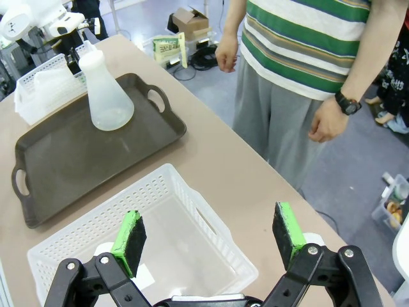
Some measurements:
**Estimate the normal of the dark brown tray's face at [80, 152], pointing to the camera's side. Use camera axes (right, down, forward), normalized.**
(-0.04, -0.57, -0.82)

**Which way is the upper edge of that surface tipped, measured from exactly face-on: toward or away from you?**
away

